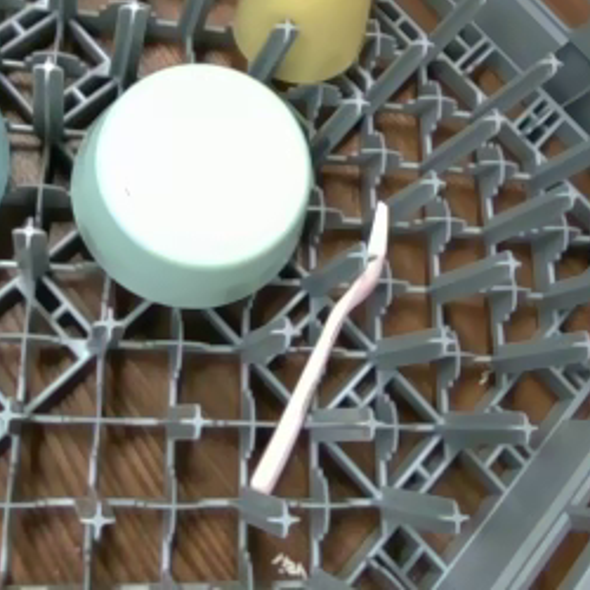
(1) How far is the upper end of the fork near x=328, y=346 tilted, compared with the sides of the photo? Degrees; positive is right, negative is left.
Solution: 27
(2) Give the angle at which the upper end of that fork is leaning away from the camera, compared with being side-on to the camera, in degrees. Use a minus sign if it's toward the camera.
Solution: 6
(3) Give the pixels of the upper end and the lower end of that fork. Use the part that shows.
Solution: x=397, y=210 and x=254, y=489
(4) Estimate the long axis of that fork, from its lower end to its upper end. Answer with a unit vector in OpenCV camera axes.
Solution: x=0.47, y=-0.87, z=0.14
